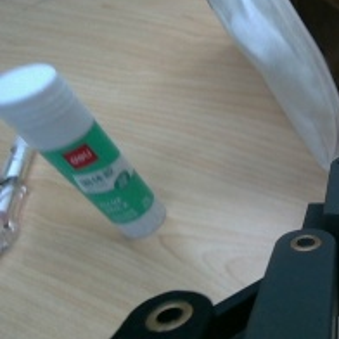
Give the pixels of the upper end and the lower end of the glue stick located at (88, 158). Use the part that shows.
(6, 73) and (154, 229)
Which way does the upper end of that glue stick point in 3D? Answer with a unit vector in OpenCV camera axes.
(-0.42, -0.65, -0.63)
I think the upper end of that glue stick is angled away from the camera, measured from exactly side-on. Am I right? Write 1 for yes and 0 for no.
0
